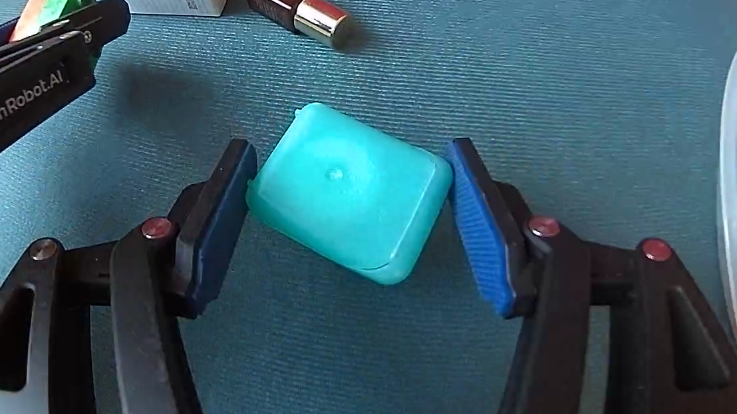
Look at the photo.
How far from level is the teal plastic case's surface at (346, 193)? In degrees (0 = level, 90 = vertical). 4 degrees
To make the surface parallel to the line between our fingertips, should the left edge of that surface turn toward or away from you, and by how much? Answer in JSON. {"turn": "toward", "degrees": 3}
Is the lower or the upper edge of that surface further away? upper
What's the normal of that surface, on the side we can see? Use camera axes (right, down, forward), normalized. [0.00, -0.26, -0.97]
